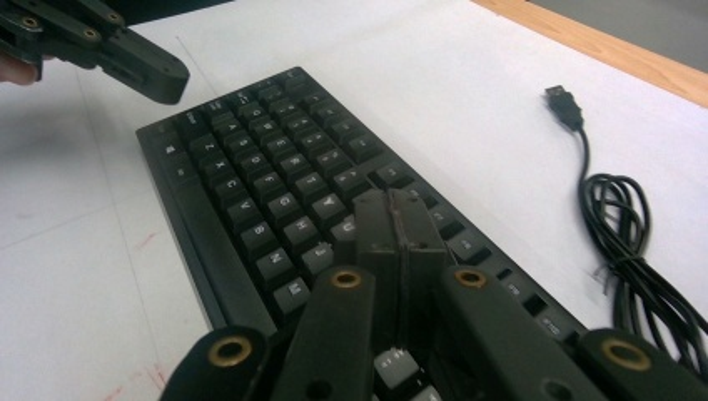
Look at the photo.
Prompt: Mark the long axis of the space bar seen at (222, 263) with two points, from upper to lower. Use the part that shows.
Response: (184, 184) and (259, 341)

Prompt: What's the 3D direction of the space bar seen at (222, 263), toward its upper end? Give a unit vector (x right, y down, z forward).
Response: x=-0.55, y=-0.63, z=0.55

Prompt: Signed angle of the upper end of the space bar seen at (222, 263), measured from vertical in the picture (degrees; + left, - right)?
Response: 26

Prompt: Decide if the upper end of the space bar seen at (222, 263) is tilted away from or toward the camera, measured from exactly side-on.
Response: away

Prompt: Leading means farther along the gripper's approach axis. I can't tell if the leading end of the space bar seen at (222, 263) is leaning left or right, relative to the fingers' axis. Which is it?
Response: left

